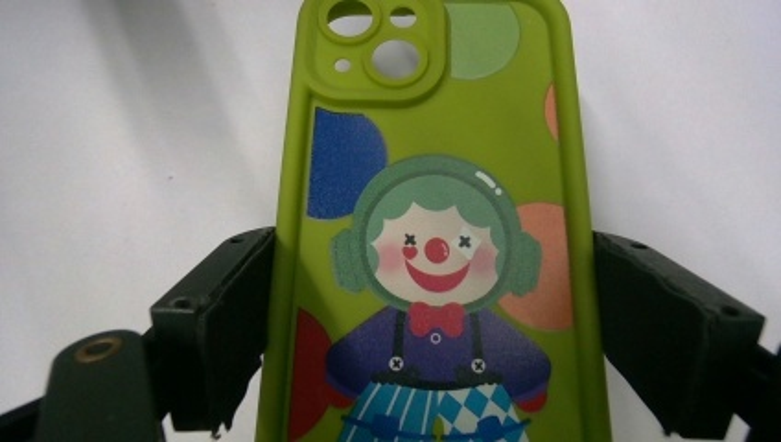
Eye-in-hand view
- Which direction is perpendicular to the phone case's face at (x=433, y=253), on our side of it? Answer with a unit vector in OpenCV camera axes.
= (-0.01, -0.24, -0.97)
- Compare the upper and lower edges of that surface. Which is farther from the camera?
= the upper edge
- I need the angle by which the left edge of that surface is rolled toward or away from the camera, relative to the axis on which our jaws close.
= 1 degree away from the camera
